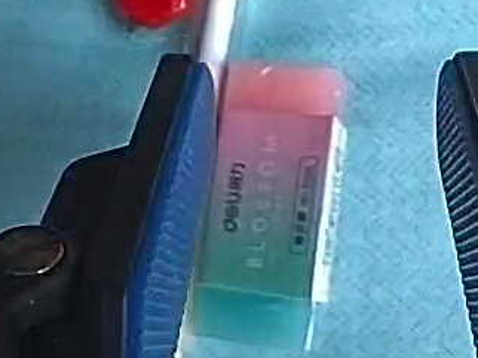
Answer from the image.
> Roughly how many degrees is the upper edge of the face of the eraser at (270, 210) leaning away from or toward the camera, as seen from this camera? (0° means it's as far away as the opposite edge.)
7 degrees away
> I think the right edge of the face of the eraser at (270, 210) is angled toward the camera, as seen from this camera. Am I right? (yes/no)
Yes
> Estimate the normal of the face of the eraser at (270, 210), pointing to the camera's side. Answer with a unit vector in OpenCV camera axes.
x=-0.25, y=-0.16, z=-0.95
